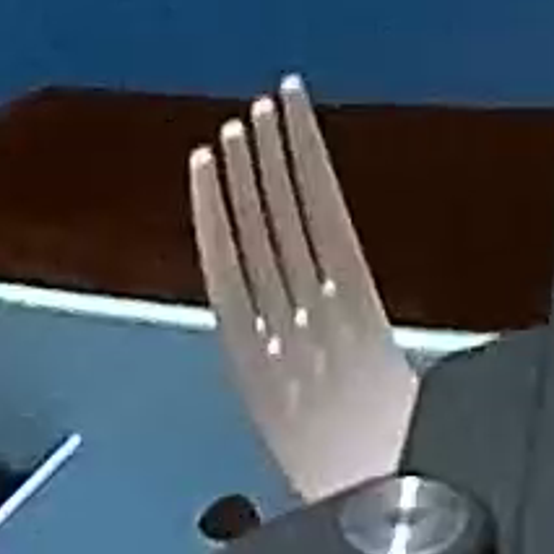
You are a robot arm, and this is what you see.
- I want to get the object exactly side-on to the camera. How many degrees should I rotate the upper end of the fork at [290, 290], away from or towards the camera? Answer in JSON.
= {"turn": "away", "degrees": 15}
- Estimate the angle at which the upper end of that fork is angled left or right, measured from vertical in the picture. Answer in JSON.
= {"direction": "left", "degrees": 14}
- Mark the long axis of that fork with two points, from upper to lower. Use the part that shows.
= [243, 85] and [343, 493]
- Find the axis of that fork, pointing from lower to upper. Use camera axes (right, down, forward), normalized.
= (-0.22, -0.94, -0.25)
